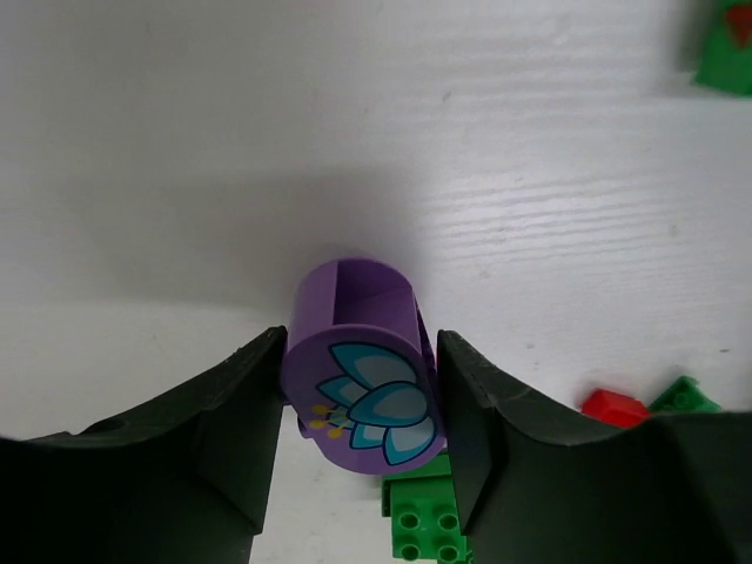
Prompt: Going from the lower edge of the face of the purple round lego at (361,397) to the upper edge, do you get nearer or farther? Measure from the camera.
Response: nearer

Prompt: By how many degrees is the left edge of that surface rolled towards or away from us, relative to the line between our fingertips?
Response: 2 degrees away

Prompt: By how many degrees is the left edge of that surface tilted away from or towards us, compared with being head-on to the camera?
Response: 6 degrees away

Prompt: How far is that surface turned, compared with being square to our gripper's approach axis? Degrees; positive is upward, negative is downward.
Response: 18

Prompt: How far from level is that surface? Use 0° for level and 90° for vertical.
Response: 7 degrees

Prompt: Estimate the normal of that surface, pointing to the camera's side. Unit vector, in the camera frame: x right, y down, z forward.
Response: x=-0.05, y=0.53, z=-0.85

